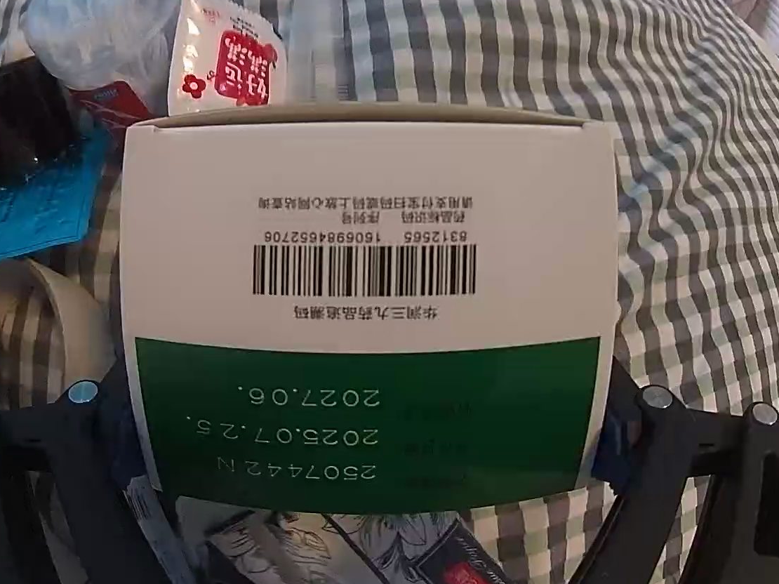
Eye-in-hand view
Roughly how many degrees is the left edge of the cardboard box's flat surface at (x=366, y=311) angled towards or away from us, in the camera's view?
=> 0 degrees
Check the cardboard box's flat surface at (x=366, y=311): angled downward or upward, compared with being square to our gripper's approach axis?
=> Upward
